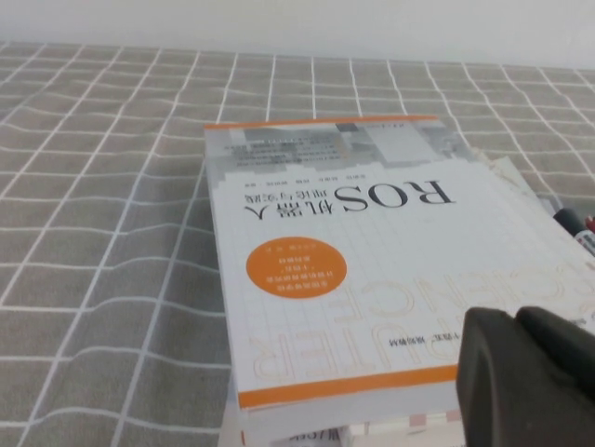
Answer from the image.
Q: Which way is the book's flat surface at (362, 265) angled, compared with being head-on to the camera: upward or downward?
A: upward
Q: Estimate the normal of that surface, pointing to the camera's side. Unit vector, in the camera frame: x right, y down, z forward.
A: [0.03, -0.82, -0.58]
